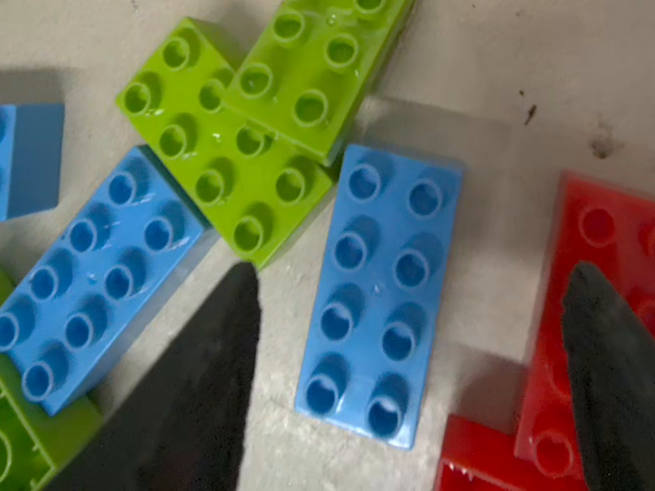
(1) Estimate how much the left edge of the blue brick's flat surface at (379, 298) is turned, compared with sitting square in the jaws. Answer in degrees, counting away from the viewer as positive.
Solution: 9
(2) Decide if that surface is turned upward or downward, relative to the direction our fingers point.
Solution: up
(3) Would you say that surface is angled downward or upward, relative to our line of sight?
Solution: down
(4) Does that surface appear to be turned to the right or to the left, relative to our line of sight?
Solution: left
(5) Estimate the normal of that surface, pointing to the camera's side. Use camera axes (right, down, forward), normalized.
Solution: (-0.29, 0.21, -0.93)
